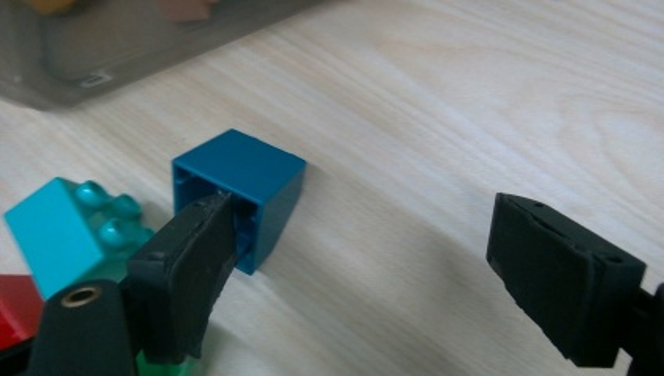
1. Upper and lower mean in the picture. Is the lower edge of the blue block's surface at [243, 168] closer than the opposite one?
Yep.
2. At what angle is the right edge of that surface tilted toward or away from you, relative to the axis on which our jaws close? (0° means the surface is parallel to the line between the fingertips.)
11° away.
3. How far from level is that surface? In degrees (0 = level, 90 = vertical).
39°.
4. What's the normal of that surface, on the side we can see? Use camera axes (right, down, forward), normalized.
[0.21, -0.76, -0.62]
